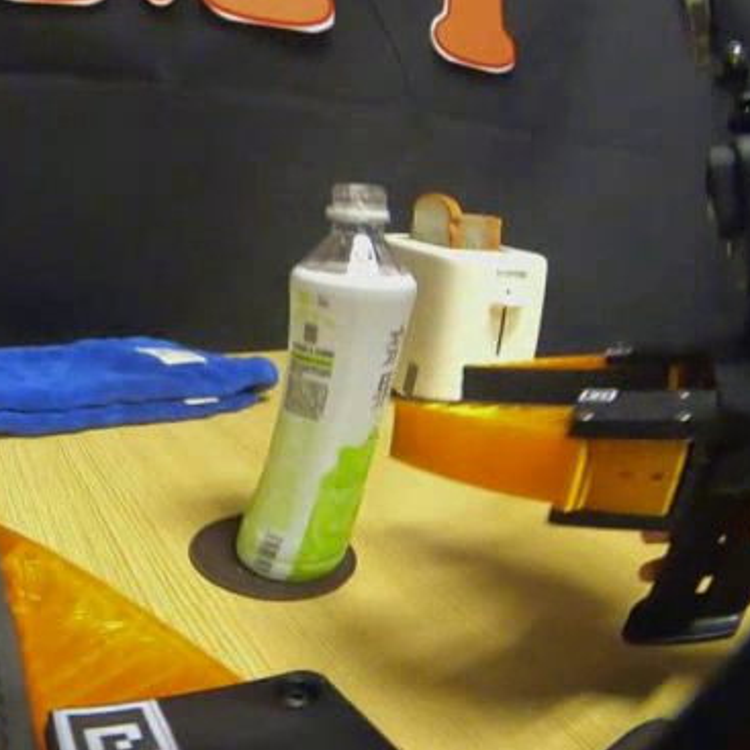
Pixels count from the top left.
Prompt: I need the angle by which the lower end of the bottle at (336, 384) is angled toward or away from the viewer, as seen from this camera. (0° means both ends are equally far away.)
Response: Away from the viewer by 19 deg.

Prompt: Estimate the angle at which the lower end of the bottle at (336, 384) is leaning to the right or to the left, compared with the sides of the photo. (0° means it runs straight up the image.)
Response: To the left by 11 deg.

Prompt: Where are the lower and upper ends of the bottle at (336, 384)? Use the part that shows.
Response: (279, 580) and (359, 183)

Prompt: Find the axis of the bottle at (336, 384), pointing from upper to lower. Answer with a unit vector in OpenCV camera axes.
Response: [-0.16, 0.95, 0.27]

